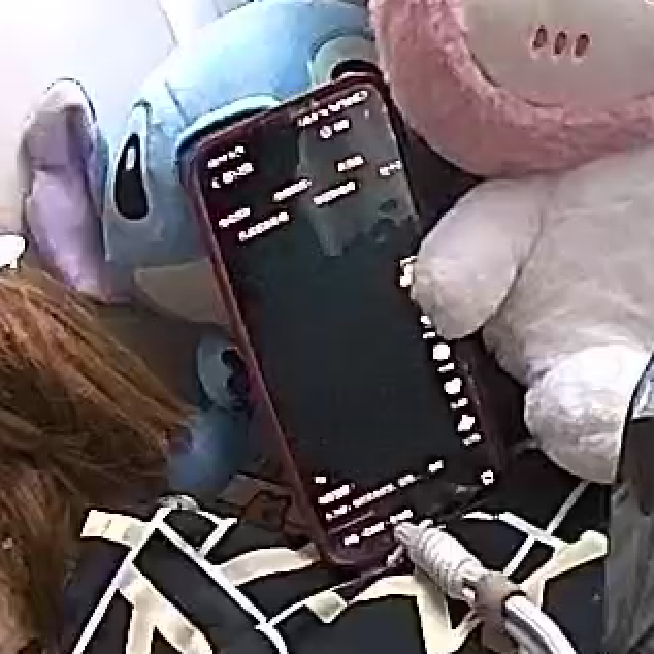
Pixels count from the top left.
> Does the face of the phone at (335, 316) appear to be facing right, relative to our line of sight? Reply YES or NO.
NO
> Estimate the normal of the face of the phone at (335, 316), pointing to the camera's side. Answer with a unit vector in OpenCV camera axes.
[-0.24, 0.02, -0.97]
